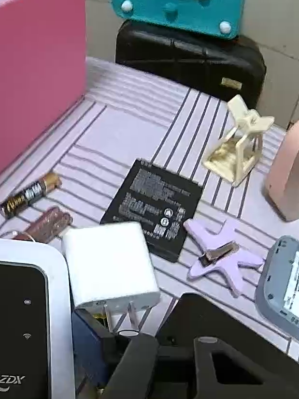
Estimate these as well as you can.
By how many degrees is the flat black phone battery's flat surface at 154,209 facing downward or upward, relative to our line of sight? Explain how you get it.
Normal (right, down, forward): [0.23, -0.63, -0.74]
Result: up by 39°
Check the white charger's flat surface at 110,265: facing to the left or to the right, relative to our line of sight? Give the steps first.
Normal (right, down, forward): [0.23, -0.62, -0.75]
Result: right
